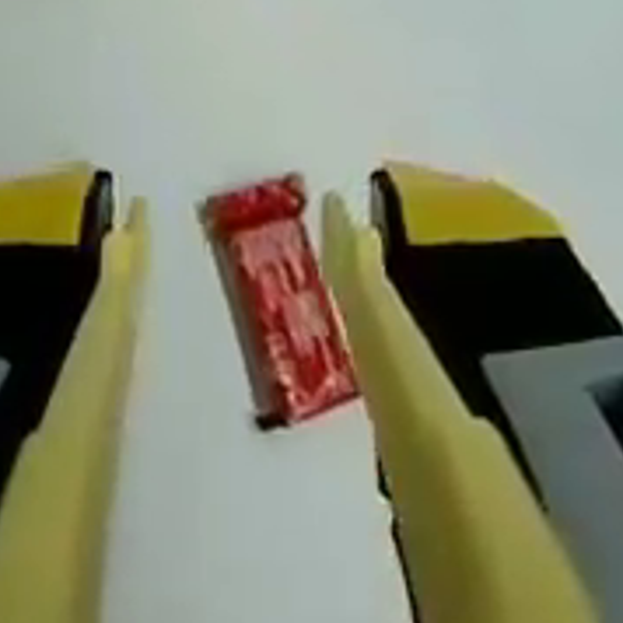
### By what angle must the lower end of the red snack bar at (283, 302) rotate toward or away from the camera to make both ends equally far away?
Turn it 2 degrees away from the camera

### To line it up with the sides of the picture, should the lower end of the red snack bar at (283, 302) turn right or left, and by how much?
Turn it 17 degrees left

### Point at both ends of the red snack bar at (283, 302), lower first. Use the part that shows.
(319, 416) and (248, 185)

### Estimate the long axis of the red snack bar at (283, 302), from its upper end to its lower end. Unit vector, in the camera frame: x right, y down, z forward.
x=0.29, y=0.96, z=-0.02

